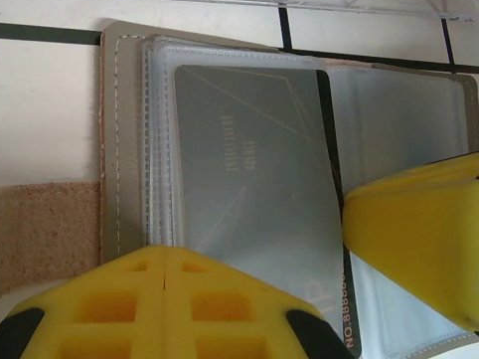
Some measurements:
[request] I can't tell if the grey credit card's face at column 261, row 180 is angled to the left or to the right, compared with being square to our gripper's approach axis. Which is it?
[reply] right
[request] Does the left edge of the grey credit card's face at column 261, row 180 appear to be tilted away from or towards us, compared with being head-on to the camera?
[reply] towards
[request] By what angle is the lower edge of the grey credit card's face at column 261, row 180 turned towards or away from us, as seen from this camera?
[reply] 3 deg towards
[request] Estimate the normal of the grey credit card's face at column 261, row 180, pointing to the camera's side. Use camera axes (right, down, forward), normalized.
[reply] x=0.57, y=-0.04, z=-0.82
